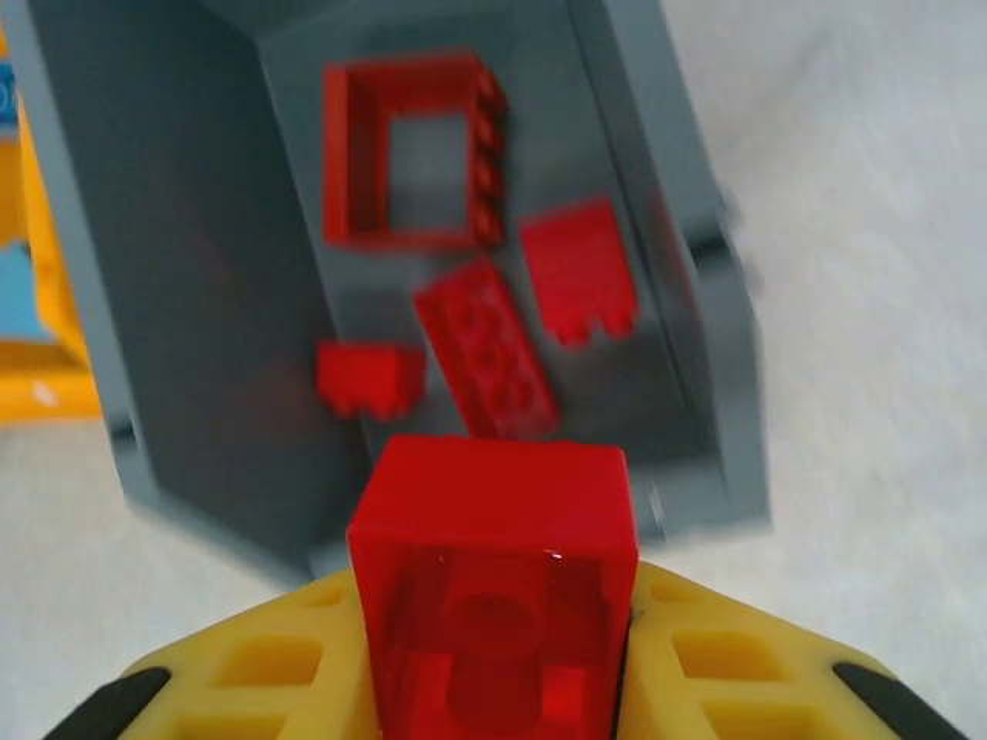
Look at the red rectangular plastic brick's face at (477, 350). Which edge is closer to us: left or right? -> The right edge
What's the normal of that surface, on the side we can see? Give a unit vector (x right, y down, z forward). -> [-0.26, 0.10, -0.96]
